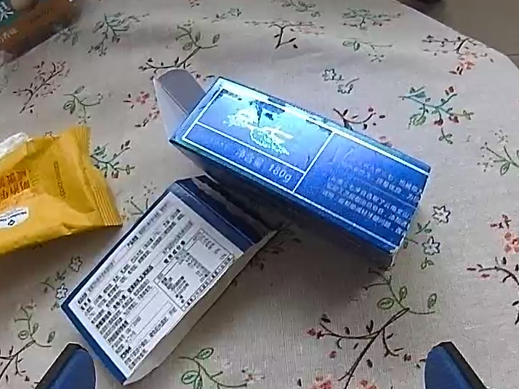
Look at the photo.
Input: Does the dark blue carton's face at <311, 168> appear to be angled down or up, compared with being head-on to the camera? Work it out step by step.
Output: Normal (right, down, forward): [-0.21, -0.44, -0.87]
Result: Up.
